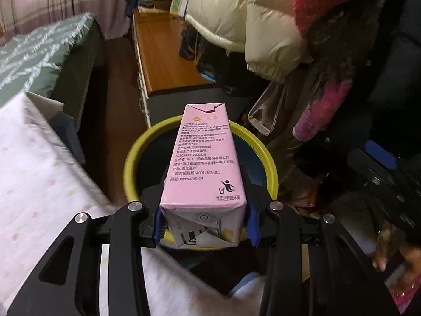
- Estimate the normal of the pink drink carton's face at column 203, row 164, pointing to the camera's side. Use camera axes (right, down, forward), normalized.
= (-0.03, -0.80, -0.60)
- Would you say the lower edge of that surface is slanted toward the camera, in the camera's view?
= Yes
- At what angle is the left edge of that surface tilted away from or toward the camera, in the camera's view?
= Away from the camera by 4 deg
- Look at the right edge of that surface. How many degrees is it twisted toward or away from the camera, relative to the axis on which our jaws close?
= Toward the camera by 4 deg
